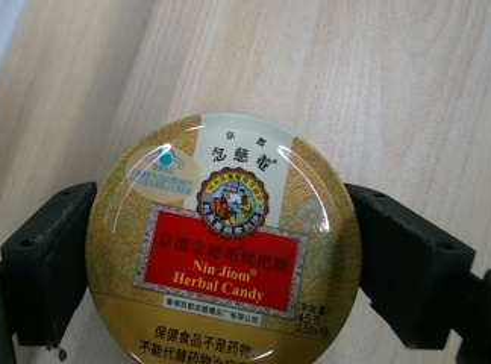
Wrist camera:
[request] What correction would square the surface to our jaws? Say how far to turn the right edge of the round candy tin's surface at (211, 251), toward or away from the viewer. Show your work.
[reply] Normal (right, down, forward): [0.17, -0.12, -0.98]
Line between the fingertips: [0.99, 0.00, 0.17]
Result: 0 deg
